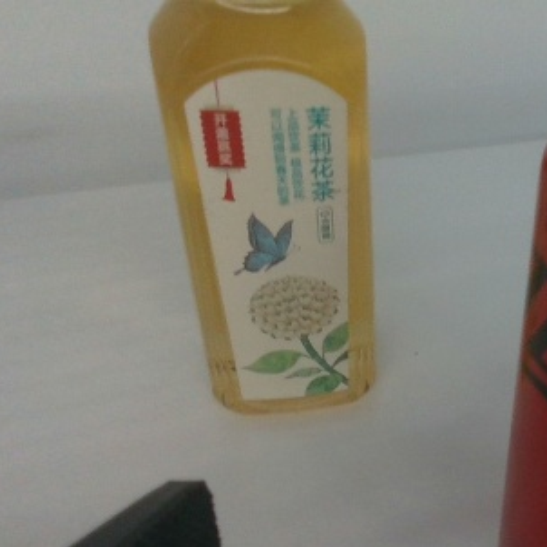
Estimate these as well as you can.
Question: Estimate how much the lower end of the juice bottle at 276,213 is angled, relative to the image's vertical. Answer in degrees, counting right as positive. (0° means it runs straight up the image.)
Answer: 6

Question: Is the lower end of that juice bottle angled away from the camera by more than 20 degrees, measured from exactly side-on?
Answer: yes

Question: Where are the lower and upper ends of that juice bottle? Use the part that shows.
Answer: 294,409 and 255,0

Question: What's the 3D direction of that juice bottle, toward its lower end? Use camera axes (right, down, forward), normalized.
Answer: x=0.07, y=0.85, z=0.53

